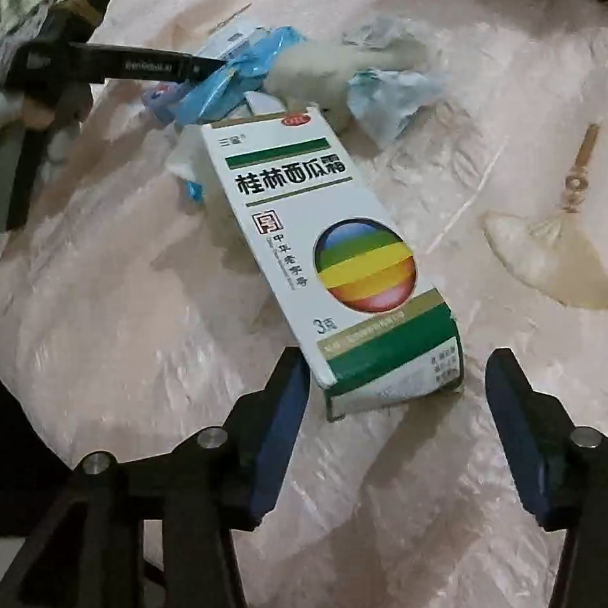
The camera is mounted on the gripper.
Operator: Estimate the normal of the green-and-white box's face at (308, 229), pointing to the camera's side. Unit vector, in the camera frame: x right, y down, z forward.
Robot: (0.07, -0.47, -0.88)
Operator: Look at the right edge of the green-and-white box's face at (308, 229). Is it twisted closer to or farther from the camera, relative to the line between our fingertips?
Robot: farther from the camera
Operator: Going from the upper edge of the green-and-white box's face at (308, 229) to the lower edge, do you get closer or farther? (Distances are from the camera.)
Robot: closer
